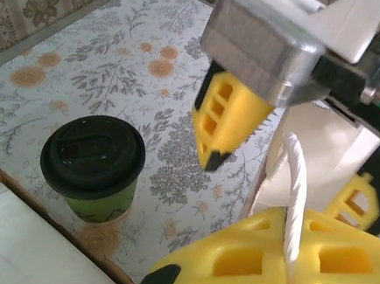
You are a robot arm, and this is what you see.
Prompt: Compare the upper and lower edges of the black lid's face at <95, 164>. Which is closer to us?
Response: lower

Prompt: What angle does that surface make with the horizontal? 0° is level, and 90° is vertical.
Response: 2 degrees

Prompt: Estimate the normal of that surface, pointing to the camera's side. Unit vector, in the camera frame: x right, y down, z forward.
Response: (0.12, -0.54, -0.83)

